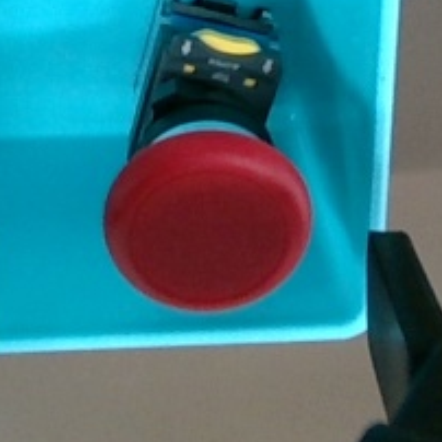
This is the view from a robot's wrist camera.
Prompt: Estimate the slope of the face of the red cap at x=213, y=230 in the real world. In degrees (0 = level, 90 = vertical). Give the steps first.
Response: Normal (right, down, forward): [0.07, 0.58, -0.81]
Up: [0.05, 0.59, -0.80]
Result: 2°.

